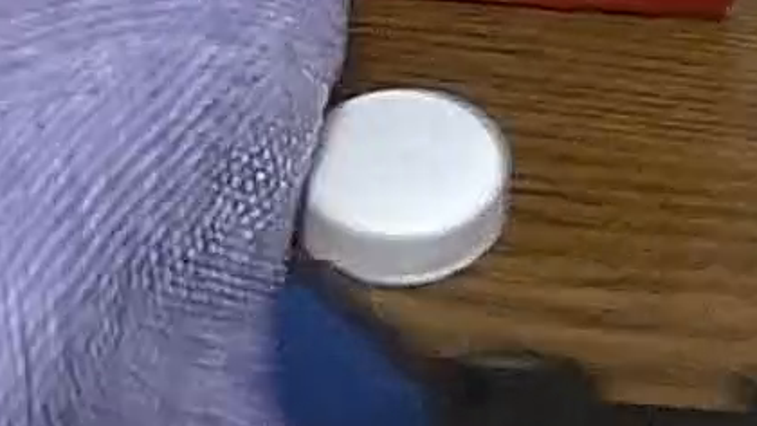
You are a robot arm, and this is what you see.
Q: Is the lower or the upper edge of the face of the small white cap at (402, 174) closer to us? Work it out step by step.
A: Normal (right, down, forward): (0.03, -0.64, -0.76)
Result: lower
